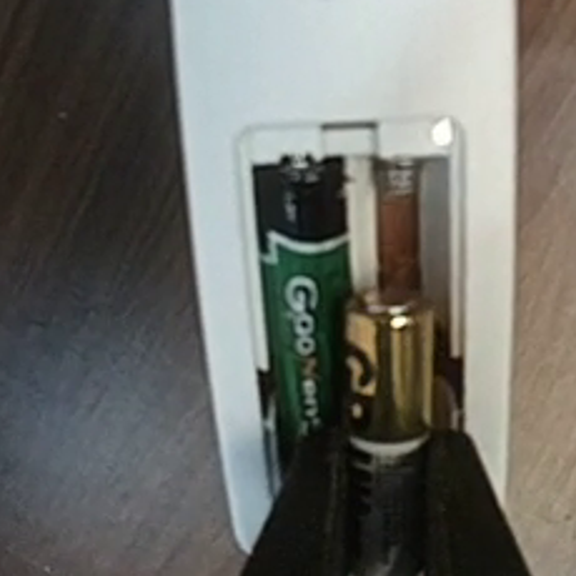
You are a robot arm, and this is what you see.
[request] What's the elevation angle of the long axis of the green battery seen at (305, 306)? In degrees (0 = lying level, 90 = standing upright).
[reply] 15 degrees.
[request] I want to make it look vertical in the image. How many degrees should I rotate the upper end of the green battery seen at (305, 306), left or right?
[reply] Turn it right by 3 degrees.
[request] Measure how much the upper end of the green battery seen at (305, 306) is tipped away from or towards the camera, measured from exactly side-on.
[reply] Towards by 30 degrees.
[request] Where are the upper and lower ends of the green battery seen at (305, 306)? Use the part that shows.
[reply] (299, 159) and (312, 454)
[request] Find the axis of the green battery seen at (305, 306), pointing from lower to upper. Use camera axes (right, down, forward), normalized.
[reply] x=-0.04, y=-0.89, z=-0.46
